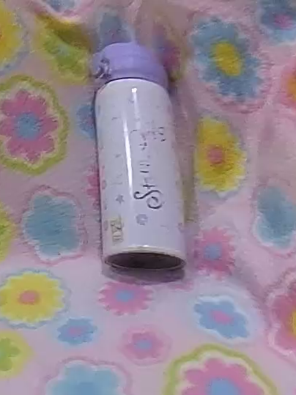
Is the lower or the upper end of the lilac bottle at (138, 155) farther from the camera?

upper

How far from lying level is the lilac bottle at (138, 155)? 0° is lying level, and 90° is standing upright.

48 deg

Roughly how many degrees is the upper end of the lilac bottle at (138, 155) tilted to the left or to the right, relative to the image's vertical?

left by 3 deg

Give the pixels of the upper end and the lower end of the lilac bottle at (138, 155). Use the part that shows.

(128, 42) and (141, 271)

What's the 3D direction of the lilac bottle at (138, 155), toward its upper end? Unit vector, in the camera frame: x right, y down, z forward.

(0.00, -0.93, 0.37)

